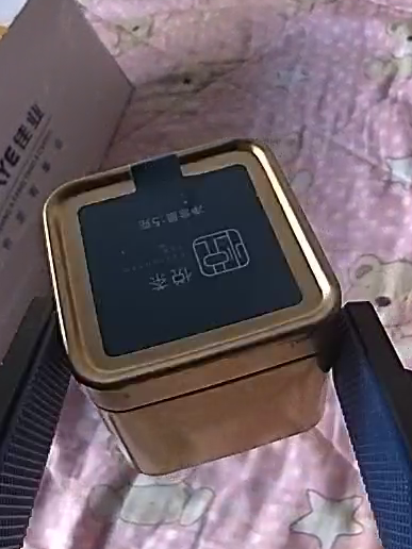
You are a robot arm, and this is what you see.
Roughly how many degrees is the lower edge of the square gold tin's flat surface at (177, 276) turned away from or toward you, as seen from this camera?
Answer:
toward me by 32°
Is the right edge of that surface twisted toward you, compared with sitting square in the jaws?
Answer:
yep
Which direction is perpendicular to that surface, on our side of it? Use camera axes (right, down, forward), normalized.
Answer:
x=-0.13, y=-0.52, z=-0.84
